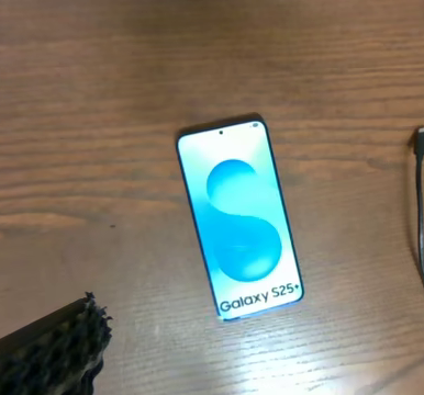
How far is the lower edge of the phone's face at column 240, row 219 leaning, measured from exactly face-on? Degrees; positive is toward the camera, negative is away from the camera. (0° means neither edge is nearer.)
-6

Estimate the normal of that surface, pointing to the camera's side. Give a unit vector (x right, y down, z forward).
[-0.02, 0.04, -1.00]

